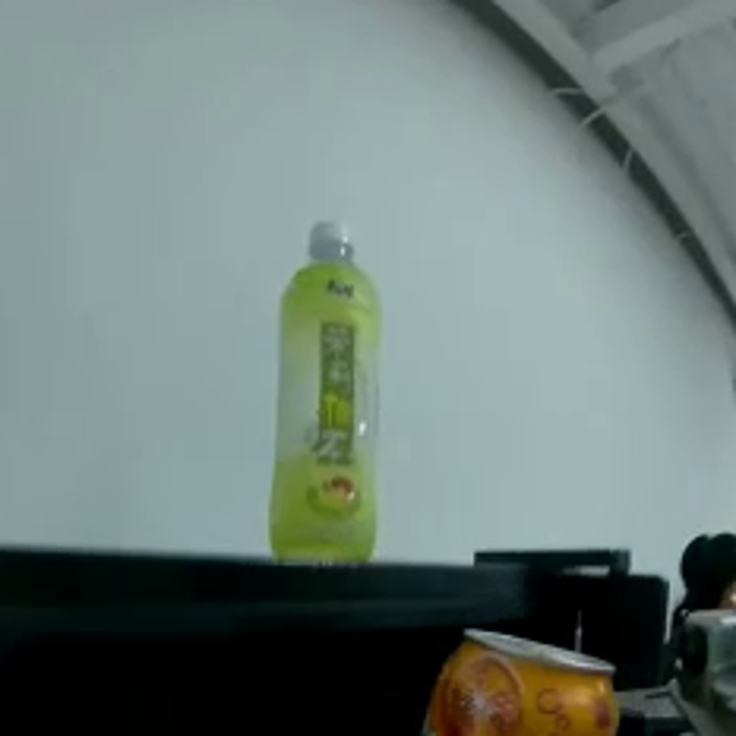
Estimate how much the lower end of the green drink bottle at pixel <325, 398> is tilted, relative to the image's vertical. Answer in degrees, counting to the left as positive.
1
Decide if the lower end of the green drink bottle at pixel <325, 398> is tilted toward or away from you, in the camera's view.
toward me
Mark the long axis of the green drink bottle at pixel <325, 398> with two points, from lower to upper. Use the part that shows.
<320, 561> and <329, 222>
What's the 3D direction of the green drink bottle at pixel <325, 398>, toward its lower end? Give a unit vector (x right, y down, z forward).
x=0.00, y=0.93, z=-0.38
